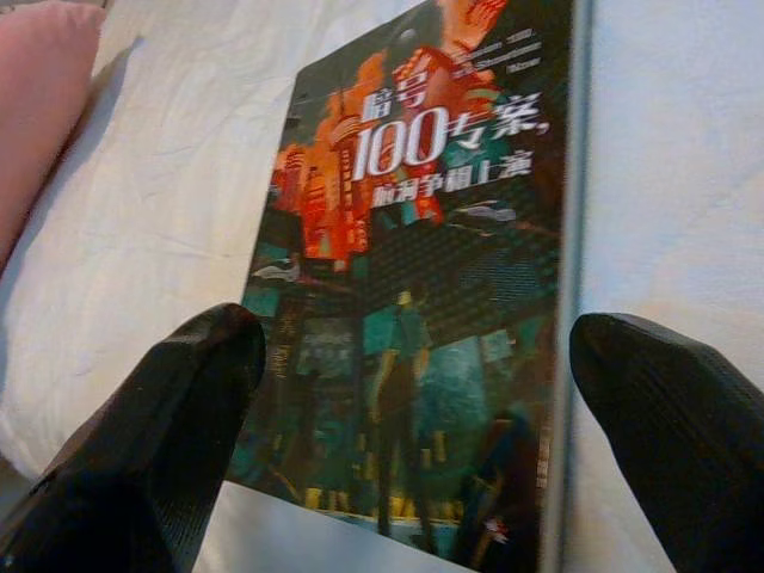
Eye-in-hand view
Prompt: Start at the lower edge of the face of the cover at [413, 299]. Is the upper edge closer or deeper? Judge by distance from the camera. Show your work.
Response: Normal (right, down, forward): (-0.66, -0.26, -0.71)
Result: deeper

